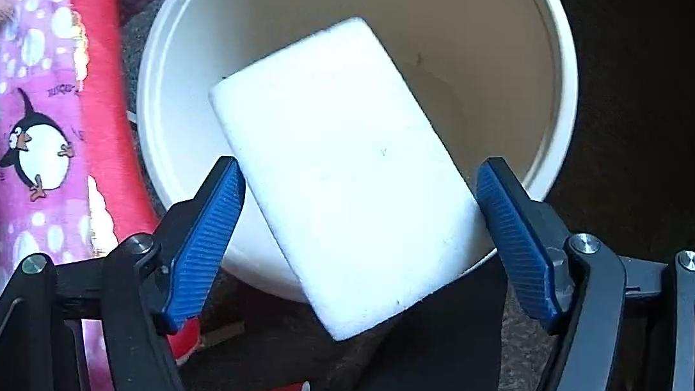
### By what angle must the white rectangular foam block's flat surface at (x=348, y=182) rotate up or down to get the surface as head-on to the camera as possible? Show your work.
Normal (right, down, forward): x=-0.02, y=-0.05, z=-1.00
Result: turn it down by 5°

